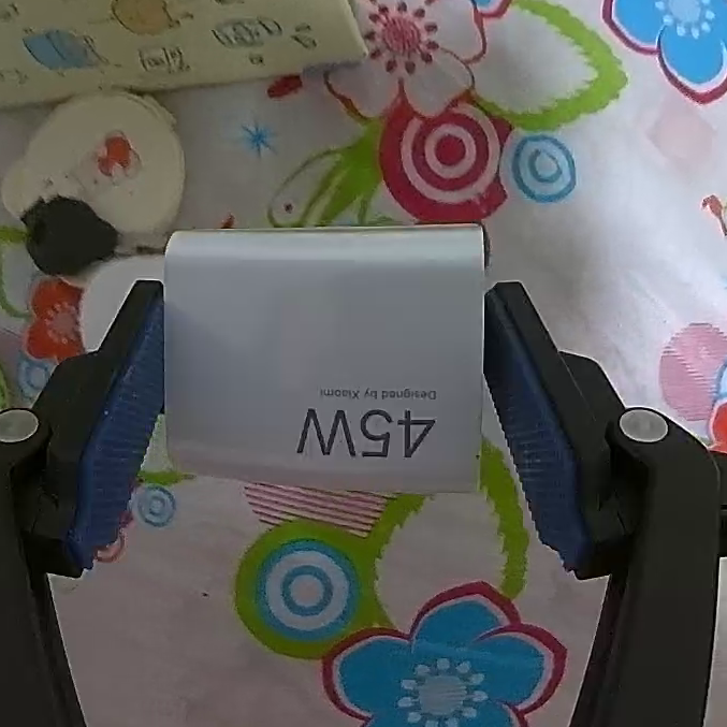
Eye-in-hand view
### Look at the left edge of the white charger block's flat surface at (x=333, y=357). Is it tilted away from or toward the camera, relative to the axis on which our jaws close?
Away from the camera

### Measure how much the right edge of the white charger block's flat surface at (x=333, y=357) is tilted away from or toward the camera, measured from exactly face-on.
Toward the camera by 11°

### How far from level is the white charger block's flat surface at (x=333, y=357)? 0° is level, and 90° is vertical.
10°

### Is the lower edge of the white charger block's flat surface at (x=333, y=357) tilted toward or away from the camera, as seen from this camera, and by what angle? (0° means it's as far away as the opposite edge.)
Away from the camera by 7°

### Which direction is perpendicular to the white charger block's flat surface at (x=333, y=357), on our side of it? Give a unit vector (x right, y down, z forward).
x=-0.14, y=0.14, z=-0.98

